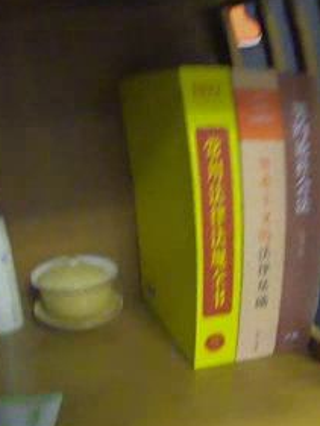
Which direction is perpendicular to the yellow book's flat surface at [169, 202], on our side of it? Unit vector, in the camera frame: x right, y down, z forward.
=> [-0.93, 0.14, -0.34]
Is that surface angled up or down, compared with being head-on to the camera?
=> down
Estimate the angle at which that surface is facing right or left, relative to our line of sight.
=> left by 68°
